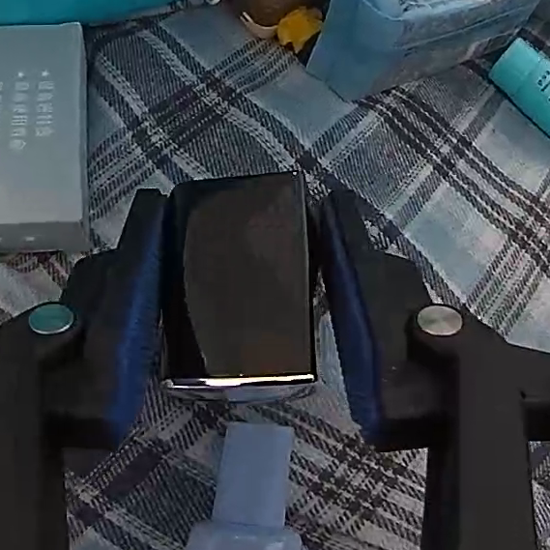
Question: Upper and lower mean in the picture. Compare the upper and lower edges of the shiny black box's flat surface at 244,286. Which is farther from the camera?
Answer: Upper.

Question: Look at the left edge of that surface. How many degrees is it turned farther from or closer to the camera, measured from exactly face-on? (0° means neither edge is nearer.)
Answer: 3° farther.

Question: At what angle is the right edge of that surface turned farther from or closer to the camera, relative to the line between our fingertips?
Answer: 4° closer.

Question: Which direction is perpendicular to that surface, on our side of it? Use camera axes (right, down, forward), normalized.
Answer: (0.00, -0.32, -0.95)

